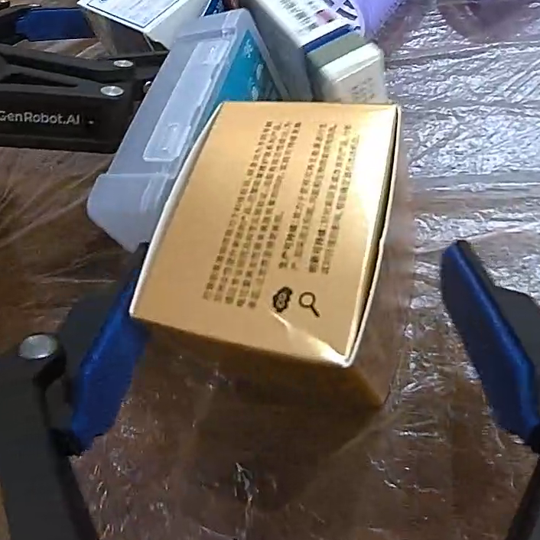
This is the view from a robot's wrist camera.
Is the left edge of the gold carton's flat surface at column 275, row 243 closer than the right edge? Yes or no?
No

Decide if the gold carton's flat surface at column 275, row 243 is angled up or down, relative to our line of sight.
Up

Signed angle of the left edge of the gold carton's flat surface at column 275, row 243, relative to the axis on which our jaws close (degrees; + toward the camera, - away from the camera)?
-13

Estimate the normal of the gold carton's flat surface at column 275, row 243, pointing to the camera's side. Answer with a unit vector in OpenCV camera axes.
(-0.29, -0.38, -0.88)

